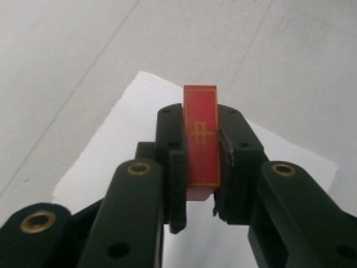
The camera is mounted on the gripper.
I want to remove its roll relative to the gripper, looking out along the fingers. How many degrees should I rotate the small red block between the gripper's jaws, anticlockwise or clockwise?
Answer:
Turn it 2 deg clockwise
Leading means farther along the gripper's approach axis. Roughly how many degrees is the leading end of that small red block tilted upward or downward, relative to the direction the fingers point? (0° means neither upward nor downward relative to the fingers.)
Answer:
62 deg up
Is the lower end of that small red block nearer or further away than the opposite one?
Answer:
Nearer
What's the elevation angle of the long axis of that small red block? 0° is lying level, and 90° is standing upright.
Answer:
8 deg
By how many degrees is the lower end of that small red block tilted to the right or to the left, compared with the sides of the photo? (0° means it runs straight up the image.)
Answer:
3 deg right
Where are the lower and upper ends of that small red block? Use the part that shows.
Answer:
<205, 200> and <199, 85>
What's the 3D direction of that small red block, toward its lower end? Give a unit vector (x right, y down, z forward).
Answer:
x=0.03, y=0.97, z=-0.26
